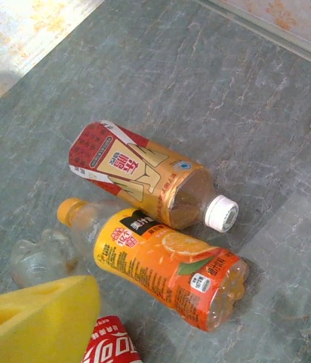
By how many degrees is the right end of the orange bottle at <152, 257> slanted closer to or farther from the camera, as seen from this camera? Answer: closer by 37 degrees
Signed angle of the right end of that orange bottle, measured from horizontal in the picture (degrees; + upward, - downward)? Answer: -29
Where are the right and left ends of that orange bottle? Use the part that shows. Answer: <238, 305> and <60, 205>
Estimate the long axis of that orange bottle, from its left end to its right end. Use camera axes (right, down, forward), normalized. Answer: (0.71, 0.30, -0.64)
